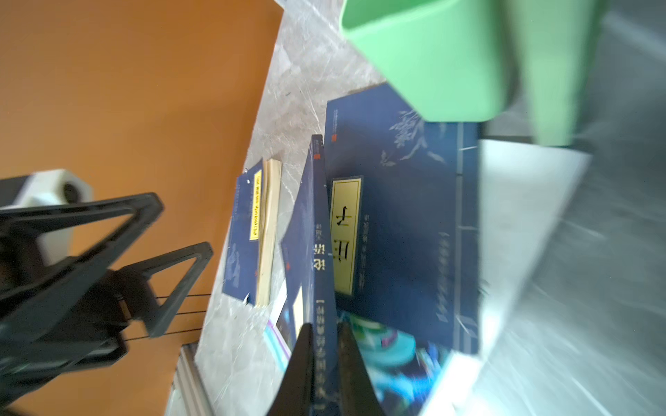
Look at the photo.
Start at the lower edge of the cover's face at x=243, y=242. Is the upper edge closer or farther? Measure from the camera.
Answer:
farther
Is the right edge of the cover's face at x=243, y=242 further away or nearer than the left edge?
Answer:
nearer
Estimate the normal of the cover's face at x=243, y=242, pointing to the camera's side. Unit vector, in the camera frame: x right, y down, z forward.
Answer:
x=-0.73, y=-0.16, z=-0.66
